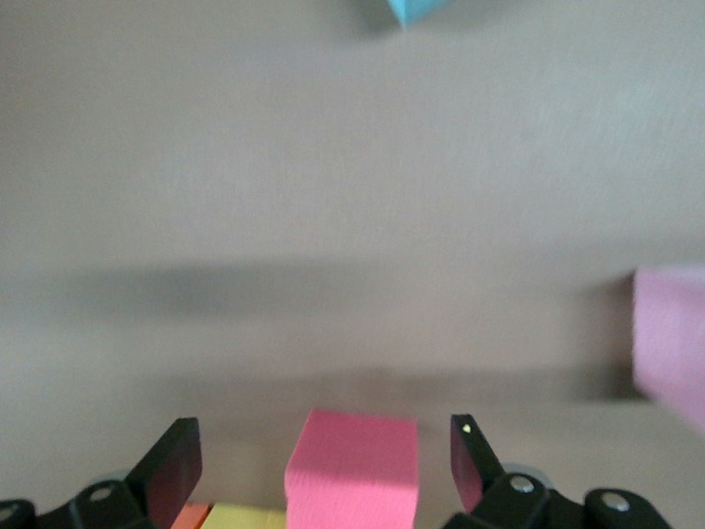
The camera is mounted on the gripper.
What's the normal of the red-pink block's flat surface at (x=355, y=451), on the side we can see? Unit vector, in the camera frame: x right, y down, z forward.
[0.05, -0.99, -0.16]
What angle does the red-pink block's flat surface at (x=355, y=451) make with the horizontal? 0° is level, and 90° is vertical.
89 degrees
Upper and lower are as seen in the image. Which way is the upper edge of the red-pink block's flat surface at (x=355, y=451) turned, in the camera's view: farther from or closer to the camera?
Farther
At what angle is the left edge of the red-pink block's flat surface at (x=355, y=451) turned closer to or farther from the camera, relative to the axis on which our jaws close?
Closer by 4 degrees
